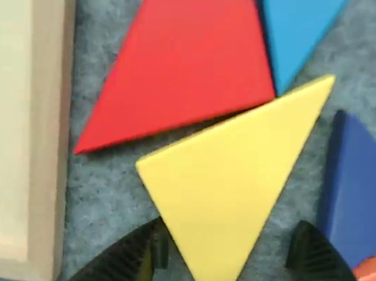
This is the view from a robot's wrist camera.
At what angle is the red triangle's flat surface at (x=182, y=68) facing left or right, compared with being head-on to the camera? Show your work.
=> Normal (right, down, forward): x=-0.04, y=0.17, z=-0.99
Result: Left by 3 deg.
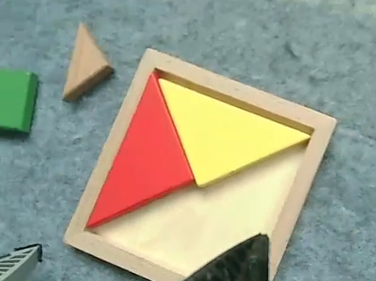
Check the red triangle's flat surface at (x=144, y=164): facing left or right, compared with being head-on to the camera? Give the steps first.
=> Normal (right, down, forward): x=-0.36, y=-0.17, z=-0.92
Result: Left.
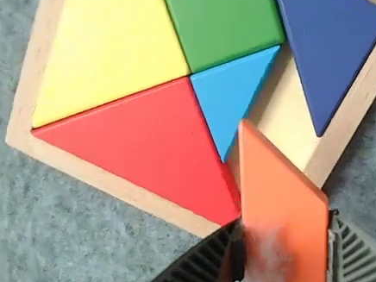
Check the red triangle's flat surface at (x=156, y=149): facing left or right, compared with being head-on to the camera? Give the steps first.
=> Normal (right, down, forward): x=-0.32, y=0.27, z=-0.91
Result: Left.
